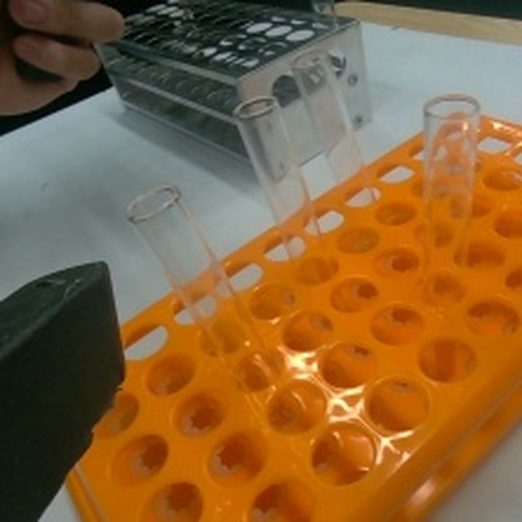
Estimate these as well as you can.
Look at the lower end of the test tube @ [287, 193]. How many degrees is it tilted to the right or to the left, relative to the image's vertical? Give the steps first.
Ends: lower [320, 282]; upper [251, 99]
Result: 21° right
